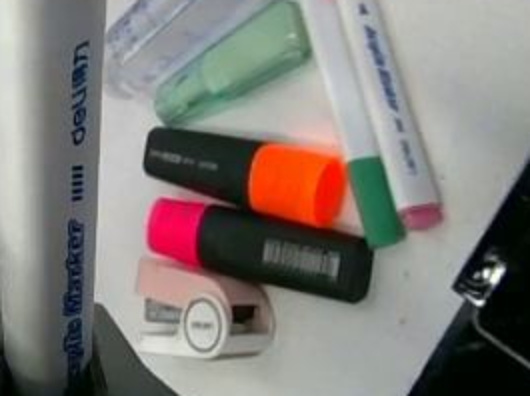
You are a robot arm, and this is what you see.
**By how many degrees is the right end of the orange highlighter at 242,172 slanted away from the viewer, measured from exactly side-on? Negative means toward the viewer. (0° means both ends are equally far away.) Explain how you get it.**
Ends: right 344,198; left 145,148
Axis, left to right (right, down, forward): [0.71, 0.21, -0.67]
Result: -45

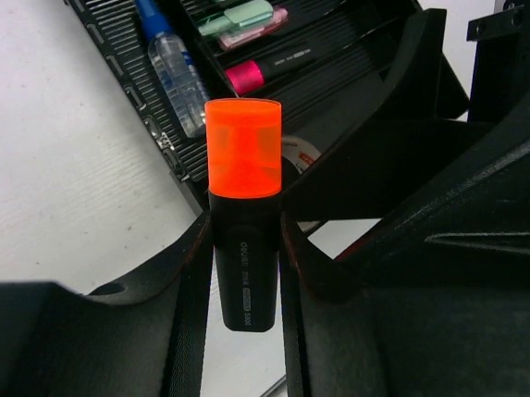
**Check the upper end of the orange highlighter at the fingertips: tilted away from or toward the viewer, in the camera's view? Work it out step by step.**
Ends: upper 243,98; lower 247,332
Axis, lower to upper (right, down, forward): [0.01, -0.90, -0.44]
Result: Toward.

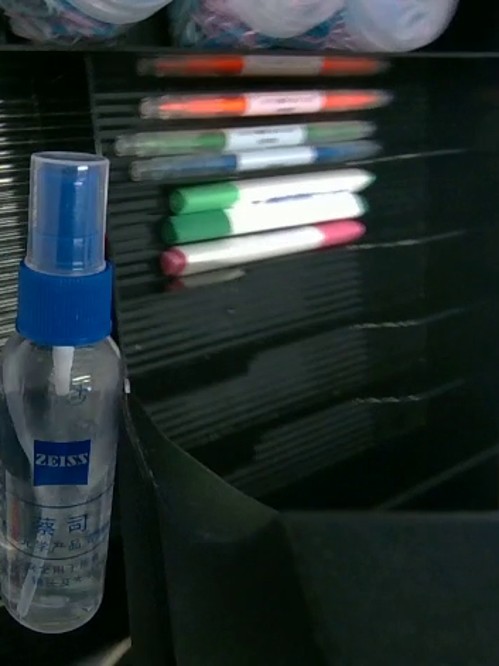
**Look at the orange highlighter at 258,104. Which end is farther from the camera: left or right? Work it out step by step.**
Ends: right 390,98; left 140,109
Axis, left to right (right, down, forward): [0.74, -0.20, 0.64]
Result: Right.

